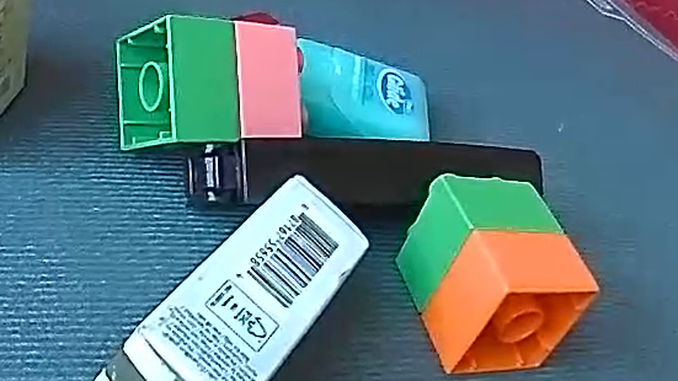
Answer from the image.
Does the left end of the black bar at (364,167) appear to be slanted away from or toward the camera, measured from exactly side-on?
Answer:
toward
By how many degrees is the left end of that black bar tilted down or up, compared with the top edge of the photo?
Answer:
down by 2 degrees
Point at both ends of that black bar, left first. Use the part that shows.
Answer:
(185,178) and (542,163)
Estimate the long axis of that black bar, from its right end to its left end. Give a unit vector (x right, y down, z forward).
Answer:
(-0.88, 0.06, -0.48)
